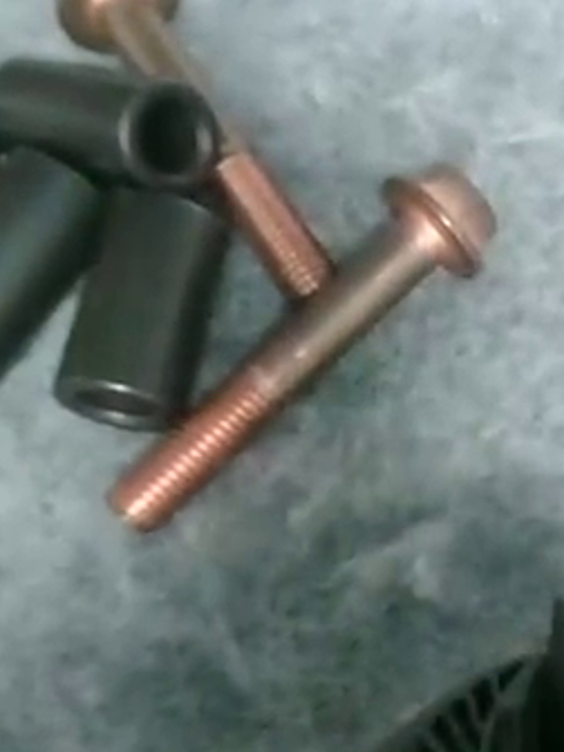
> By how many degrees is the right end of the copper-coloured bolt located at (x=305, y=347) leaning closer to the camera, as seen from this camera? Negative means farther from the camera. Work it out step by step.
Ends: right (x=471, y=183); left (x=126, y=521)
Axis, left to right (right, down, forward): (0.69, -0.72, 0.09)
Result: -7
